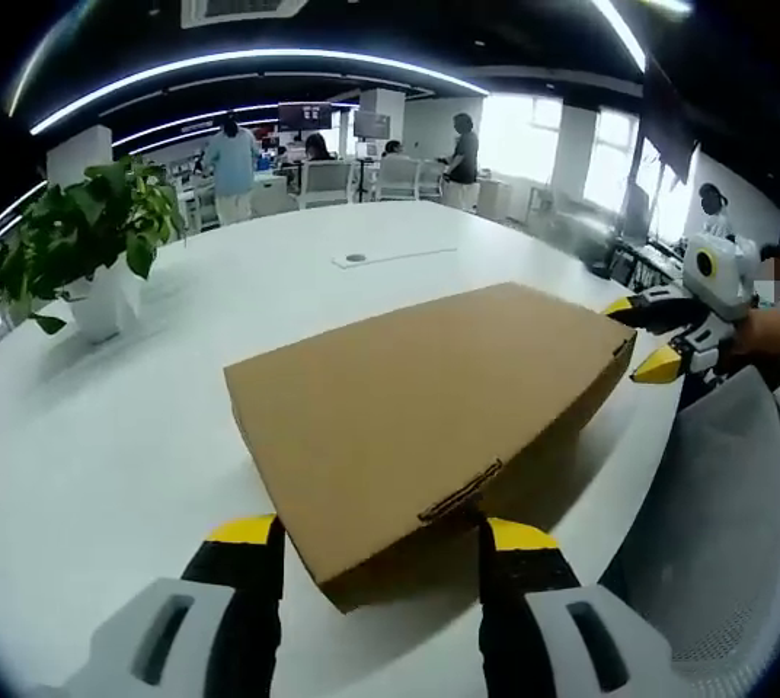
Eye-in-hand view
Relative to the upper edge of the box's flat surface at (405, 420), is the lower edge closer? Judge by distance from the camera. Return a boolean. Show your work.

Normal (right, down, forward): [-0.05, -0.85, -0.52]
Result: true

